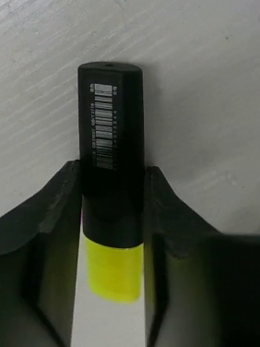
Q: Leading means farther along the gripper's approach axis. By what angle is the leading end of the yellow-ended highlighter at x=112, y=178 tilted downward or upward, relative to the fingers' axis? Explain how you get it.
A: Ends: upper x=111, y=62; lower x=113, y=303
Axis, lower to upper (right, down, forward): (0.01, -0.87, -0.50)
Fingers: (0.00, -0.84, 0.54)
Result: Upward by 63°
